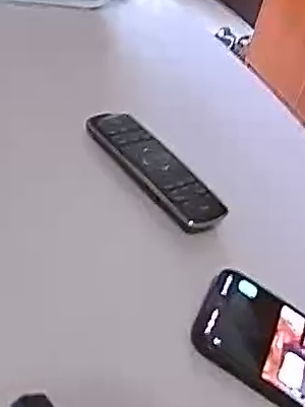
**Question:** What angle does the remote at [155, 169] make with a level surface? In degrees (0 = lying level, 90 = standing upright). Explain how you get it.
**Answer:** Ends: left [94, 112]; right [214, 228]
Axis, right to left (right, down, forward): x=-0.64, y=-0.63, z=0.44
Up: x=0.35, y=-0.73, z=-0.59
Result: 1°

